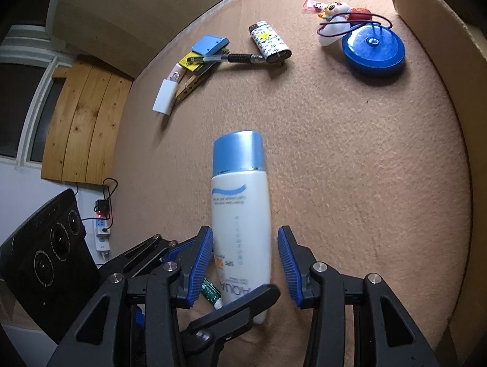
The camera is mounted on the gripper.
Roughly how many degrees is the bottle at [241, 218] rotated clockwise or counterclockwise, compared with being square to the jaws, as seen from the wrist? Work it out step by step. Ends: upper [237, 130]; lower [245, 304]
Axis, lower to upper (right, down, forward): (-0.05, -0.99, 0.10)
Fingers: (0.00, -0.26, 0.96)
Result: 3 degrees counterclockwise
